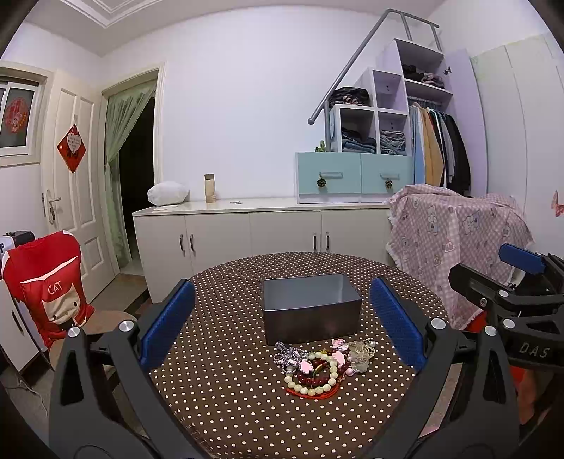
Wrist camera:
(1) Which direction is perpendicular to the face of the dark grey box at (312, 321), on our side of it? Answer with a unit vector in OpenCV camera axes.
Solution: (0.10, 0.25, -0.96)
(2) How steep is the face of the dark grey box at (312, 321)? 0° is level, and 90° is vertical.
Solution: 90 degrees
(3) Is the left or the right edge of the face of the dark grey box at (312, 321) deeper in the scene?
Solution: right
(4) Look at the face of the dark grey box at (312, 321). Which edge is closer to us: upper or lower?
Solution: upper
